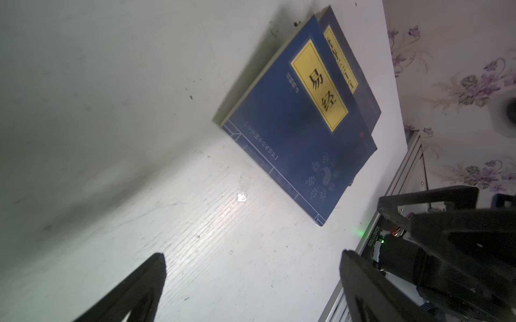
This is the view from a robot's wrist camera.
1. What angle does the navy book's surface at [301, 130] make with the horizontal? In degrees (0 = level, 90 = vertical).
7°
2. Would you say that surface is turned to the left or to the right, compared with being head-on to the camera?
Right
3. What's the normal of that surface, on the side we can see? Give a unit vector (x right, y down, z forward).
[0.51, 0.17, -0.84]
